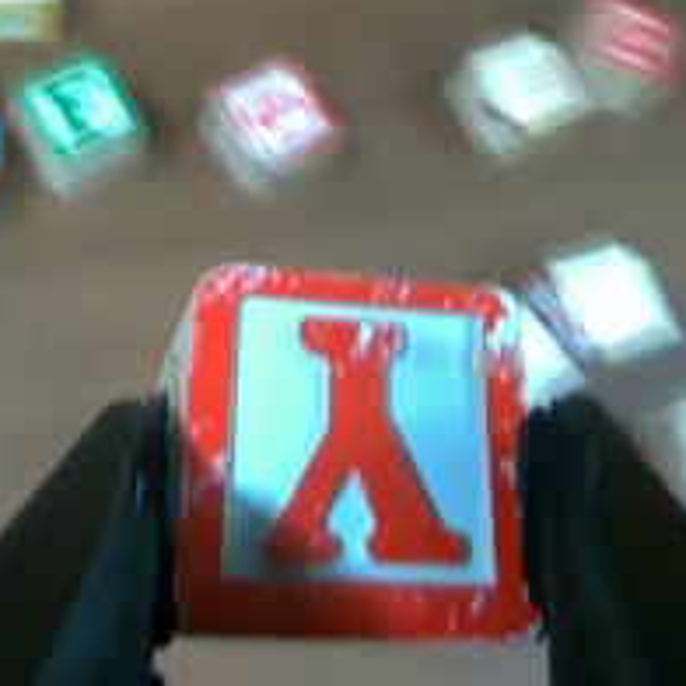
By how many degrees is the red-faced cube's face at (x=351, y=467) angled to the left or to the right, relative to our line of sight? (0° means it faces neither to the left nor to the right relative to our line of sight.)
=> right by 10°
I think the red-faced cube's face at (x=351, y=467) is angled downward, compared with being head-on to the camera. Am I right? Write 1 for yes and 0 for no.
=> 0
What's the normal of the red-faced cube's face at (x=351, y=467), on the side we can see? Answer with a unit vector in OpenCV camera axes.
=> [0.16, -0.29, -0.94]
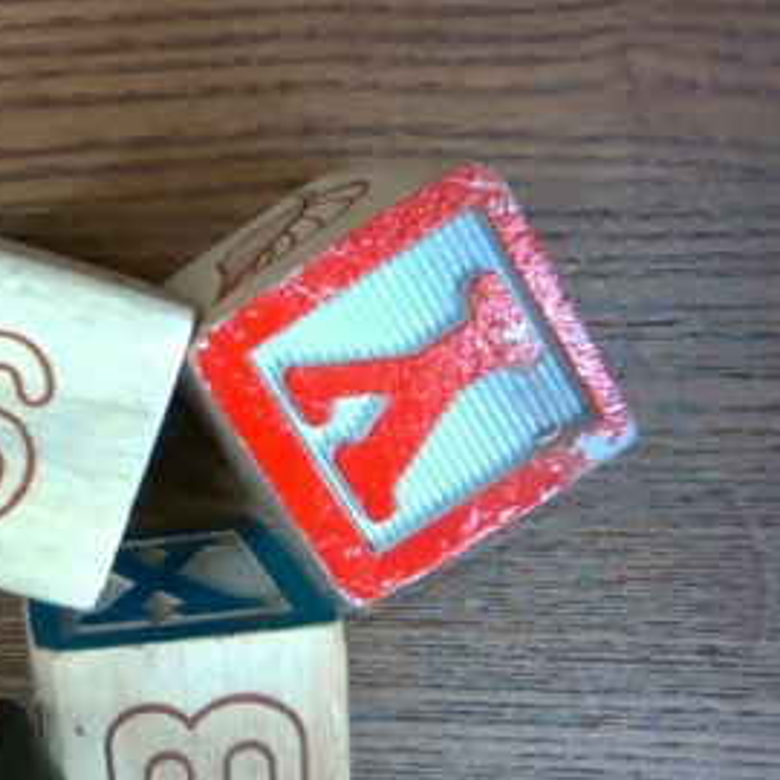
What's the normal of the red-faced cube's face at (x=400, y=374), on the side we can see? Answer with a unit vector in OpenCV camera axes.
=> [0.39, 0.19, -0.90]
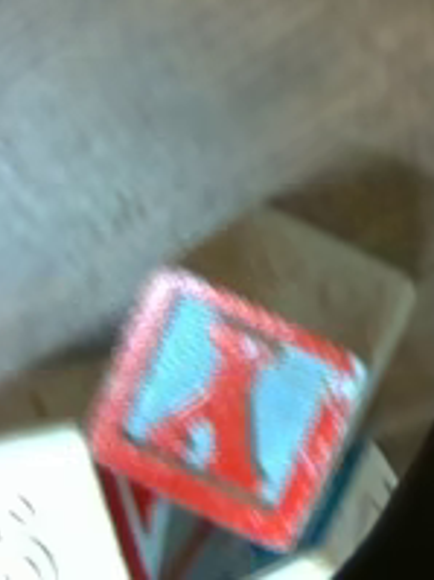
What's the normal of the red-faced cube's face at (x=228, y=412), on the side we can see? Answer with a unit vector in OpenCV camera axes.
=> [-0.39, 0.32, -0.86]
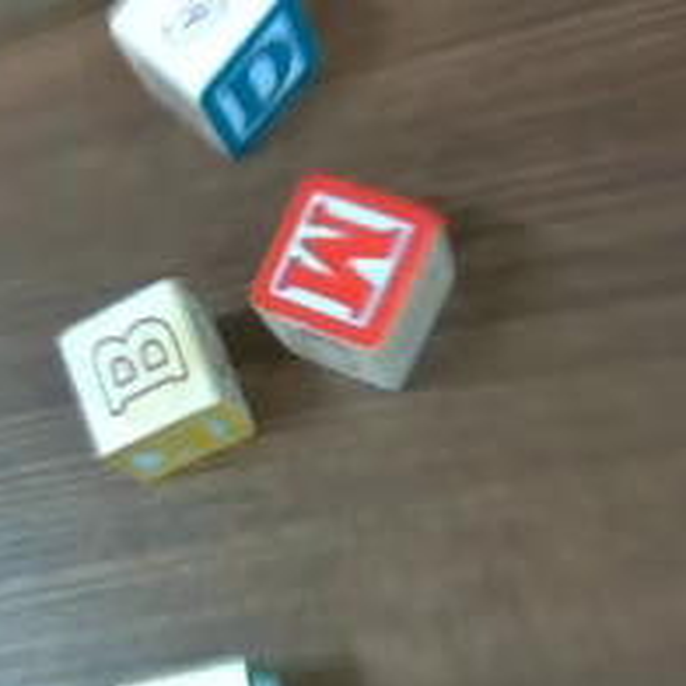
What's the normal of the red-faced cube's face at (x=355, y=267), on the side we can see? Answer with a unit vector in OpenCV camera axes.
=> [-0.20, -0.29, -0.94]
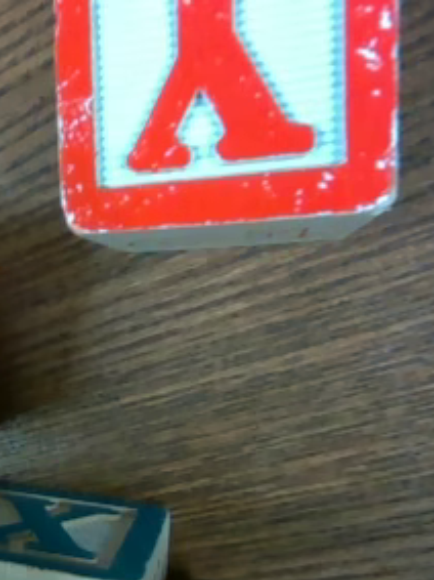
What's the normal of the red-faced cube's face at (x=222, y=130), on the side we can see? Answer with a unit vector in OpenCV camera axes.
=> [-0.07, -0.02, -1.00]
